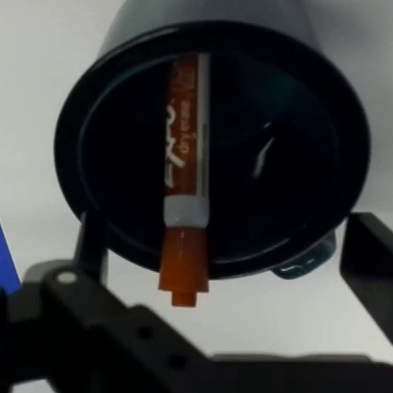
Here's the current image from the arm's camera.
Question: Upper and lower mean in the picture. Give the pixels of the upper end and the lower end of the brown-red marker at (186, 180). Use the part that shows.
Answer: (189, 54) and (183, 307)

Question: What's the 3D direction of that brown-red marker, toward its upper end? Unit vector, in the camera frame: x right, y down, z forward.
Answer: [0.03, -1.00, 0.05]

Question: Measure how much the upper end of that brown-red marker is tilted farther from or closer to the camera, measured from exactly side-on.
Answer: 5 degrees farther from the camera.

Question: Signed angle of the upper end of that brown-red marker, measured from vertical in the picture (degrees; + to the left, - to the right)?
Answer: -1

